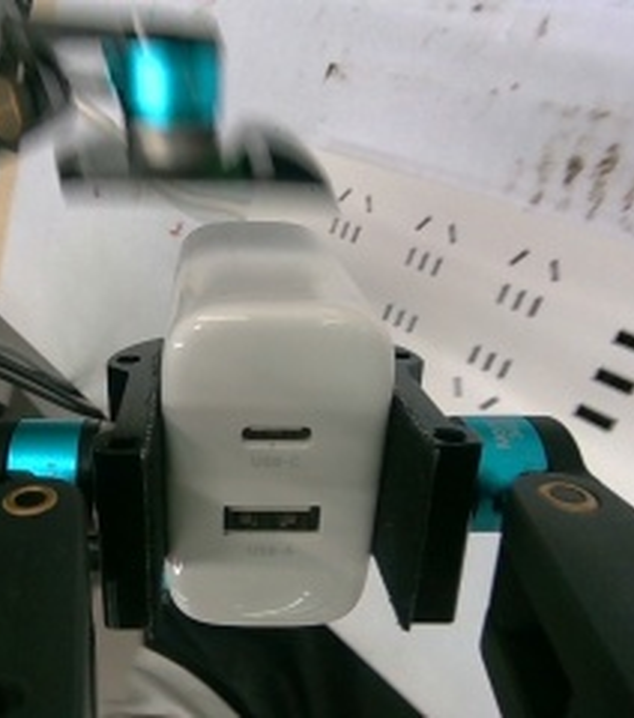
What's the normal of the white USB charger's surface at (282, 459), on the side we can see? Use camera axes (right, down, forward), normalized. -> (0.16, 0.32, -0.93)
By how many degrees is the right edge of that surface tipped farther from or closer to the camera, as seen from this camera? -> 7° farther from the camera
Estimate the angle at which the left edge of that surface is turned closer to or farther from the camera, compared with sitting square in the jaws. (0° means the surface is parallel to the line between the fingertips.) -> 1° farther from the camera
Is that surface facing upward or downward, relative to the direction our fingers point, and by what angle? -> 1° downward
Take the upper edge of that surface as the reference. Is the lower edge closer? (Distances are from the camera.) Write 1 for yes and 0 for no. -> 0
